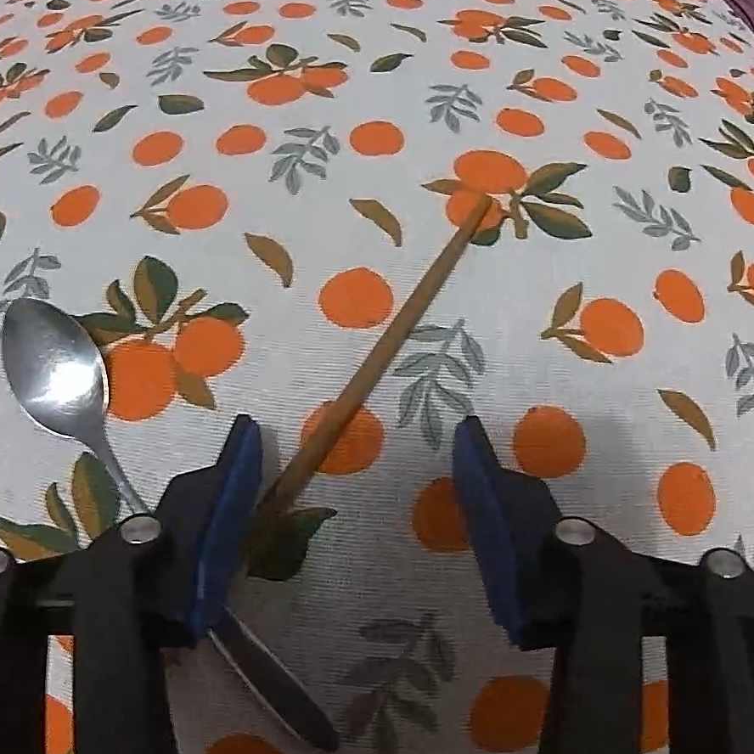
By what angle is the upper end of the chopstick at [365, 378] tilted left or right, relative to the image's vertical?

right by 35 deg

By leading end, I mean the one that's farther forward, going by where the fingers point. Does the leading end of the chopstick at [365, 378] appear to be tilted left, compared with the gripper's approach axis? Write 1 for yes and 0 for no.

0

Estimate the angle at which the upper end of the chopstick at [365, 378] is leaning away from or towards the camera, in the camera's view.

away by 27 deg

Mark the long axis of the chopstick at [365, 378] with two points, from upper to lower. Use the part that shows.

[488, 196] and [238, 555]

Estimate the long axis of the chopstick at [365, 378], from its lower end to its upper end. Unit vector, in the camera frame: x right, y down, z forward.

(0.52, -0.76, 0.39)

